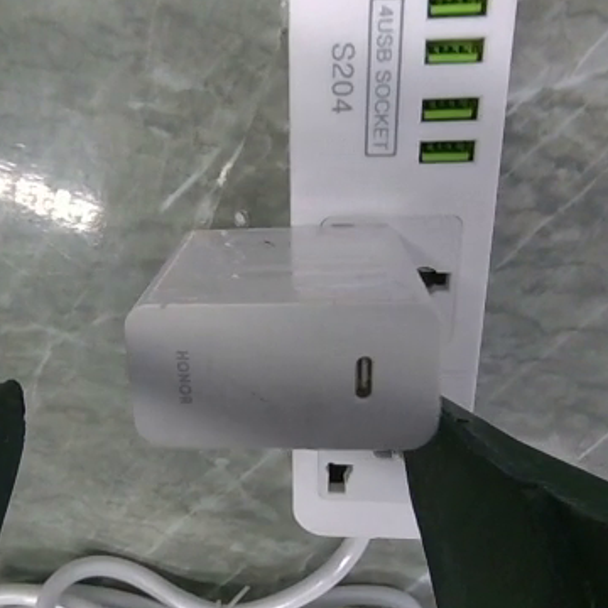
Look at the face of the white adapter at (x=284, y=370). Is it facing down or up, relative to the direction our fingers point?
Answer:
up
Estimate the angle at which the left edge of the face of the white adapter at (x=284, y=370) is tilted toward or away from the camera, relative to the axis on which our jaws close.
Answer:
1° away
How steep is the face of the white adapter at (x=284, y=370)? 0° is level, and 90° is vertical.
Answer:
3°
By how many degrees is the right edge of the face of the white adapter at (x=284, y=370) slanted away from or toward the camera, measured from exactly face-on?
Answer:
3° away
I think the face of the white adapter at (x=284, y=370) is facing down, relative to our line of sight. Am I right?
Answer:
yes
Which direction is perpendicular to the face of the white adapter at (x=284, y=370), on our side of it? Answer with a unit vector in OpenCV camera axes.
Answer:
(0.08, 0.32, -0.94)
